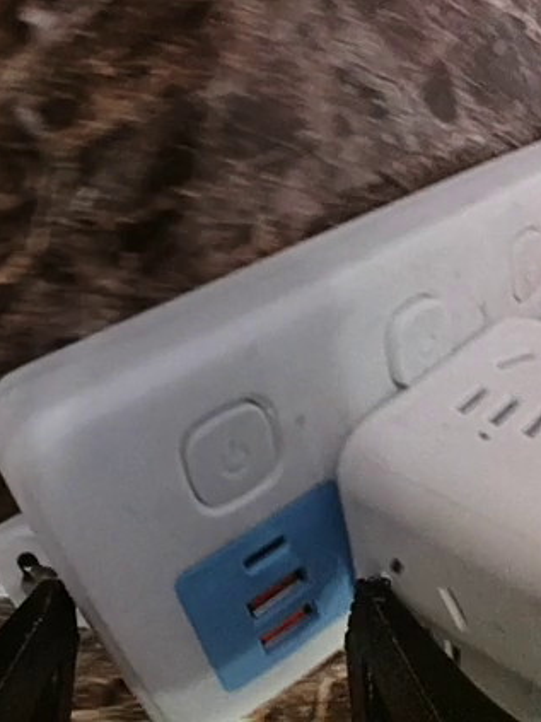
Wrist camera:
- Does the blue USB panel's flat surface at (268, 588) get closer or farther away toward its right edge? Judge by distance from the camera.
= farther away
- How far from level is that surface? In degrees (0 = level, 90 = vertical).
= 5 degrees
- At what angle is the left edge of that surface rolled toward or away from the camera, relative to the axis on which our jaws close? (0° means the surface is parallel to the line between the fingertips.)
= toward the camera by 24 degrees
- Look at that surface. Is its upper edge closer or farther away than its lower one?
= closer
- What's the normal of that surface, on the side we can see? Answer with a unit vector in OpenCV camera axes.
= x=0.49, y=0.22, z=-0.84
